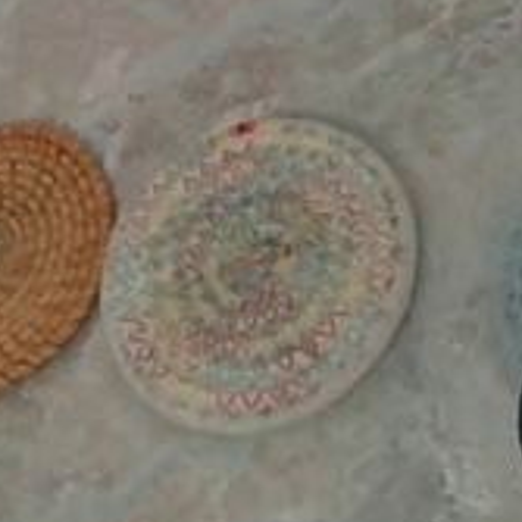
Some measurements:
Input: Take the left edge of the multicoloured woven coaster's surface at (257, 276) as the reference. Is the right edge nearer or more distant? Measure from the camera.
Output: Nearer.
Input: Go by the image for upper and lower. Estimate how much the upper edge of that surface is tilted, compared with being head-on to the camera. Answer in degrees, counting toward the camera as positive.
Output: -25
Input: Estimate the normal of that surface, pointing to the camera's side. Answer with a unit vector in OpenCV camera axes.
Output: (-0.40, -0.40, -0.83)
